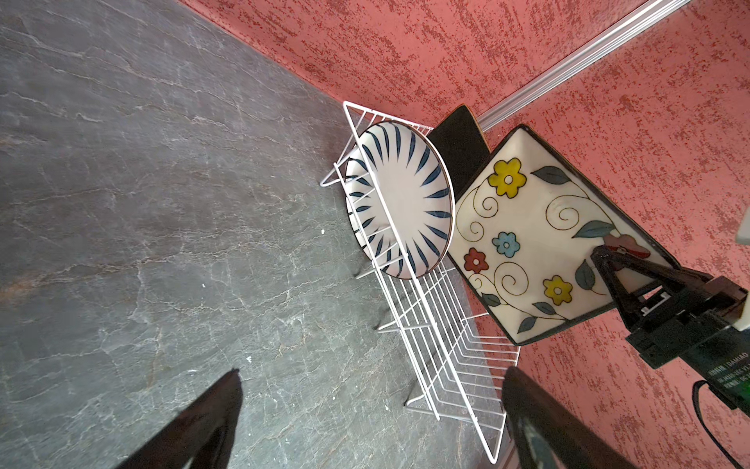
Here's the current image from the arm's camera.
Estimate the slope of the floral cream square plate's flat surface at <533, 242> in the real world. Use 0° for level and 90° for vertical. 78°
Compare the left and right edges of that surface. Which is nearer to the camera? right
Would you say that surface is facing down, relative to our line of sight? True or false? true
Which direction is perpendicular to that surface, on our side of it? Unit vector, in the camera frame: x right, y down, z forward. [-0.74, 0.16, -0.65]
